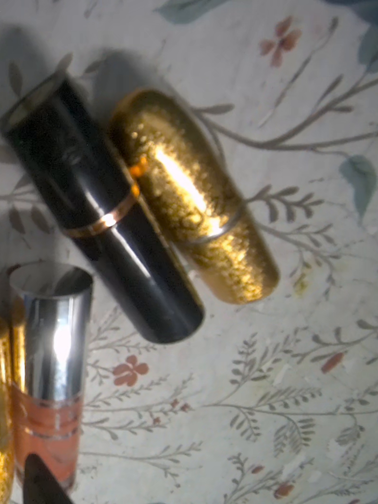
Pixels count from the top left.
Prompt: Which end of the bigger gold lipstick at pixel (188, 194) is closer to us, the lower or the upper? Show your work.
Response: Ends: upper (123, 99); lower (260, 299)
Axis, lower to upper (right, down, forward): x=-0.41, y=-0.63, z=-0.66
Result: Upper.

